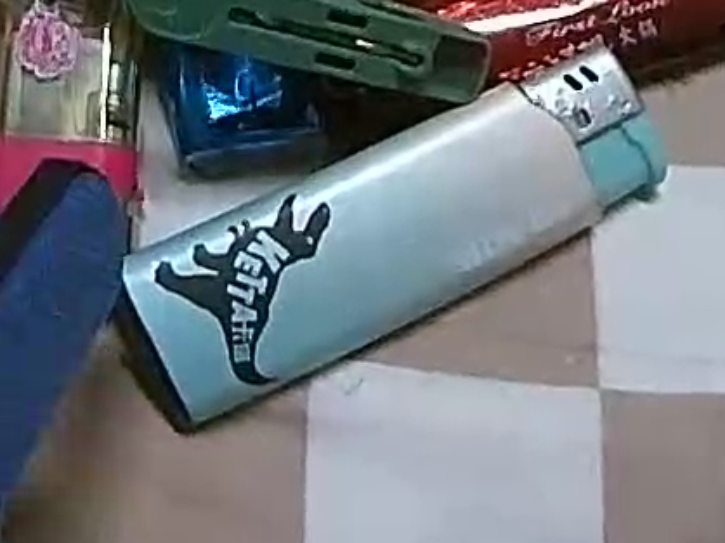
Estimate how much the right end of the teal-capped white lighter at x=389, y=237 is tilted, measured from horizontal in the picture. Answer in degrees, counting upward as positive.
27
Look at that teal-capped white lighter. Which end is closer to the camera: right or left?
the left end
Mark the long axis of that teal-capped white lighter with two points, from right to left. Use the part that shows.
x=642, y=101 and x=132, y=360
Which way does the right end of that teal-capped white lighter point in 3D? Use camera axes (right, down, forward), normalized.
x=0.87, y=-0.46, z=0.20
